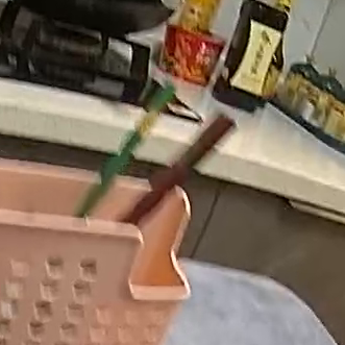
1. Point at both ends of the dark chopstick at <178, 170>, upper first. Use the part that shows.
<228, 116> and <127, 225>
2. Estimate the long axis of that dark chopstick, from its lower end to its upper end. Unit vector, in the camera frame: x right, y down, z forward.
[0.68, -0.73, -0.09]
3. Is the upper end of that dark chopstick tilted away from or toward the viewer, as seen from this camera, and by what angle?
Toward by 5 degrees
